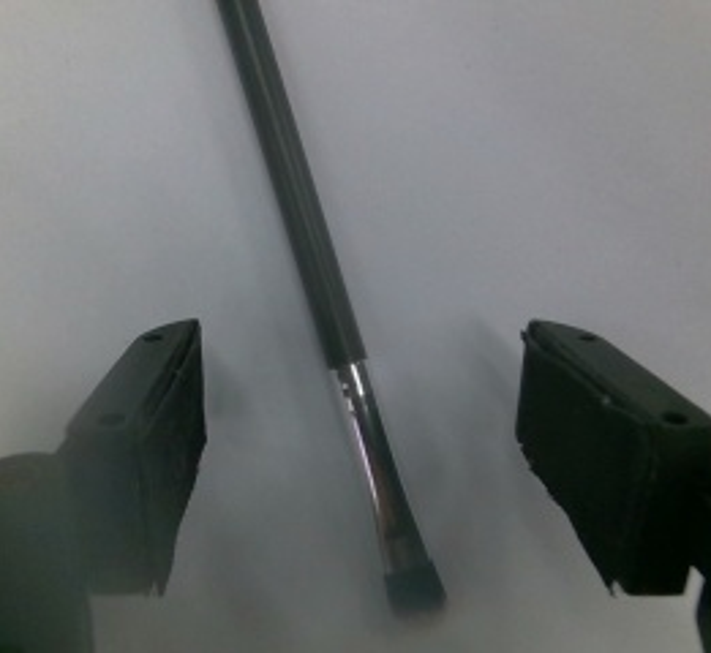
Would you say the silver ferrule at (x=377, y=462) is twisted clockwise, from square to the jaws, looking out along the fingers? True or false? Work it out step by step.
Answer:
Ends: upper (x=347, y=364); lower (x=408, y=568)
Axis, lower to upper (right, down, forward): [-0.28, -0.96, -0.05]
Fingers: [-0.08, -0.31, 0.95]
Result: False.
